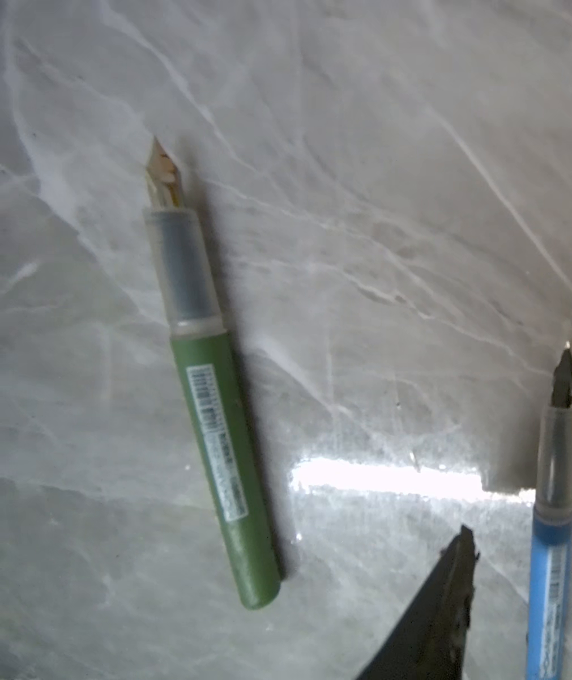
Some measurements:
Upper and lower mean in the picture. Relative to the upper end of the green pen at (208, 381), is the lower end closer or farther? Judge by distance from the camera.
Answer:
farther
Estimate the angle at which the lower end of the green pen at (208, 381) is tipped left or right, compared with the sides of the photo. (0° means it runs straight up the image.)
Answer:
right by 13°
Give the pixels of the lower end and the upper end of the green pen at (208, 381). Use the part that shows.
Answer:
(261, 607) and (152, 139)
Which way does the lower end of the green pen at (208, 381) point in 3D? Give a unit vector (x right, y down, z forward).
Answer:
(0.16, 0.98, 0.13)
